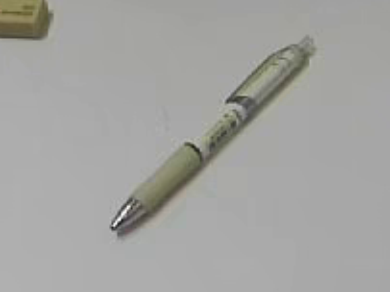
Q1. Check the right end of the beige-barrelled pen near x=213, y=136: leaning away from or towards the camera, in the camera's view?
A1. away

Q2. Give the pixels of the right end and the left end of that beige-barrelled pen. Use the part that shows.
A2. x=311, y=40 and x=114, y=233

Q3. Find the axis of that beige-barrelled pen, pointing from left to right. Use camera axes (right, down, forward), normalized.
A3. x=0.63, y=-0.62, z=0.47

